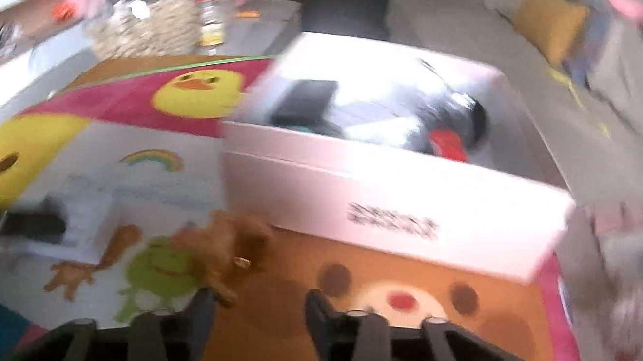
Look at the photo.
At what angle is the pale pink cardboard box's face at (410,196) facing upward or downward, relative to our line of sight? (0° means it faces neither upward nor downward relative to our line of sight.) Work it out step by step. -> Normal (right, down, forward): [-0.20, 0.53, -0.82]
Result: 35° downward
